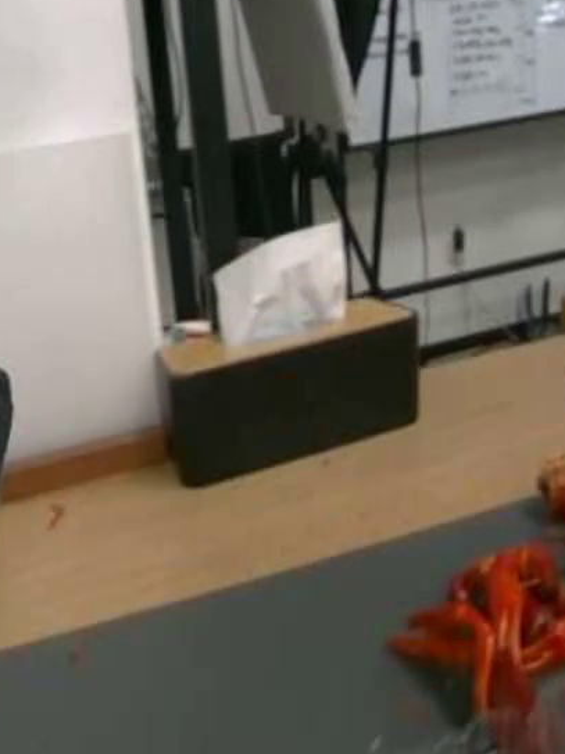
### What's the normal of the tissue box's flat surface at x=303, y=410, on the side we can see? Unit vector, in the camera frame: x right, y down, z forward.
[0.26, 0.23, -0.94]

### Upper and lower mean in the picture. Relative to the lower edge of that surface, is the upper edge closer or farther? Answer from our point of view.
closer

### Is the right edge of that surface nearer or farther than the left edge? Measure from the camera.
farther

